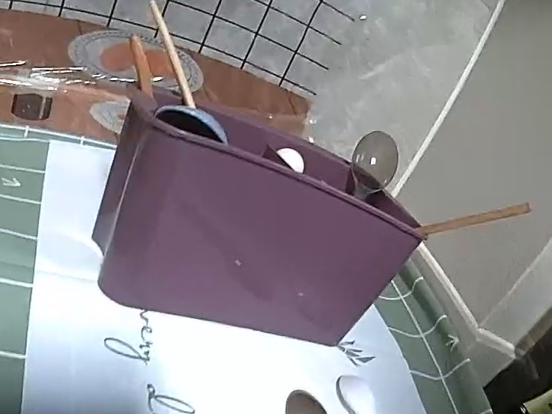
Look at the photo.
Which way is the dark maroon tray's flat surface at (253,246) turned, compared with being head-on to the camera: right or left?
Right
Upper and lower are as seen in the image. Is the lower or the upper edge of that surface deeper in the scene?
Lower
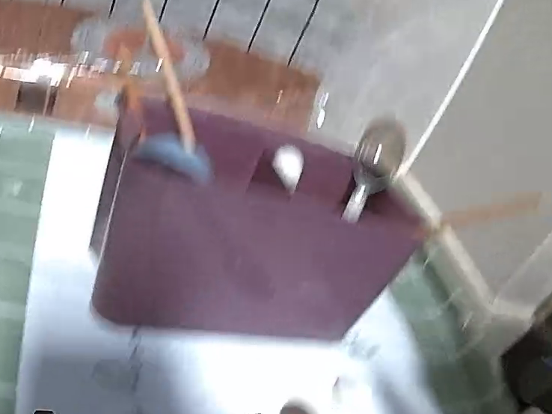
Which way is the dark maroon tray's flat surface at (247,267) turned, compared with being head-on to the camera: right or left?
Right
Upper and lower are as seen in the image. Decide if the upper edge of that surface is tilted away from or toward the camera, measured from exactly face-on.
Toward
